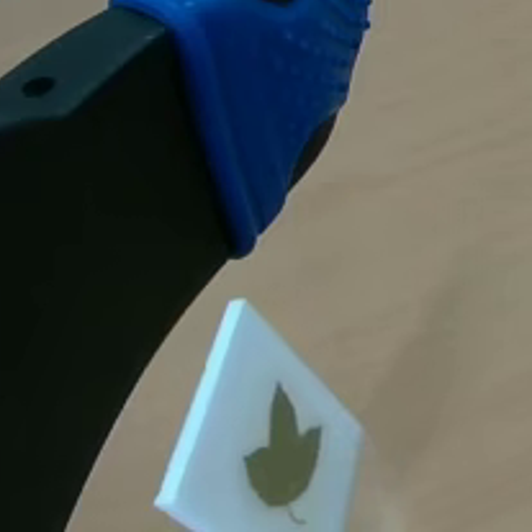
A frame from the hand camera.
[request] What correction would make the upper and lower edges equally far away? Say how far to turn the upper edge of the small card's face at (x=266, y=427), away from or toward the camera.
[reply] Turn it 3° toward the camera.
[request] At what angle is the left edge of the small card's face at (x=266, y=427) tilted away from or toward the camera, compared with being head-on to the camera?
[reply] 57° toward the camera.
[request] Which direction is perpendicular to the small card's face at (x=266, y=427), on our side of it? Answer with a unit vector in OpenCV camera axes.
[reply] (0.83, -0.08, -0.55)
